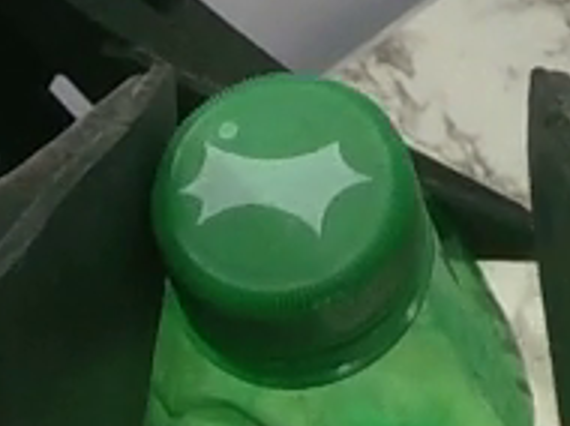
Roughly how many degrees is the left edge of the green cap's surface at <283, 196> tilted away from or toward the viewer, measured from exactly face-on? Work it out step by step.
Normal (right, down, forward): x=-0.15, y=-0.42, z=-0.89
Result: Away by 10°
